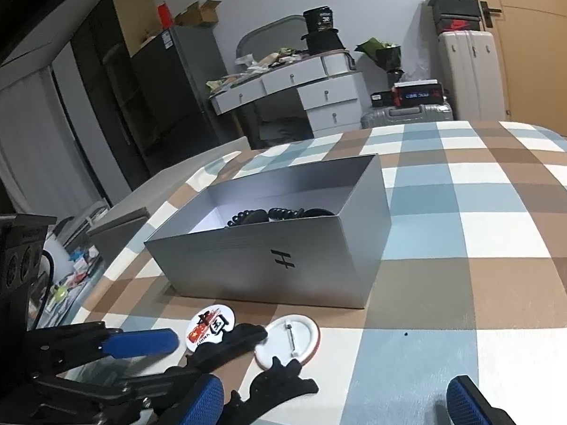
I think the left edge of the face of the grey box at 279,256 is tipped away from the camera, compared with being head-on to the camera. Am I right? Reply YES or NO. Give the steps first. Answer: Normal (right, down, forward): (-0.43, 0.50, -0.75)
Result: YES
